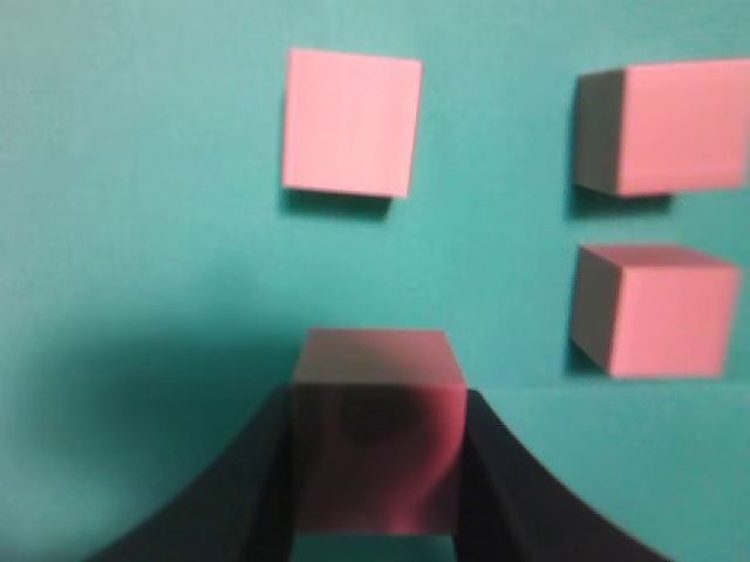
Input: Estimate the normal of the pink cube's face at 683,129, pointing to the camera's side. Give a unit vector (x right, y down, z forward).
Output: (0.01, 0.34, -0.94)
